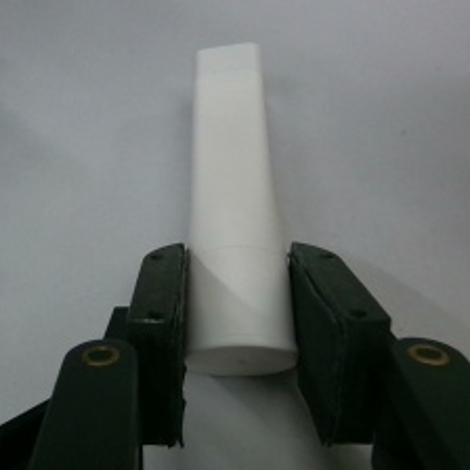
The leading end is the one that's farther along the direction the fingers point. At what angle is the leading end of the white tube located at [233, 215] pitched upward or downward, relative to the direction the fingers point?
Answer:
Up by 42°.
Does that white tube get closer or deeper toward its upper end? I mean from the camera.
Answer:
Deeper.
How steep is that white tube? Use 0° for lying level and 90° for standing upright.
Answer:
3°.
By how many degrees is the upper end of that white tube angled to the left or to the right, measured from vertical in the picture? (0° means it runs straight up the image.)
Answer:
Left by 3°.
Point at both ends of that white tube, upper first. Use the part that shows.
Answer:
[224, 47] and [242, 374]
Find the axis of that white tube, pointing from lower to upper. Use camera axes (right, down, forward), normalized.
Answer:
x=-0.05, y=-0.85, z=0.52
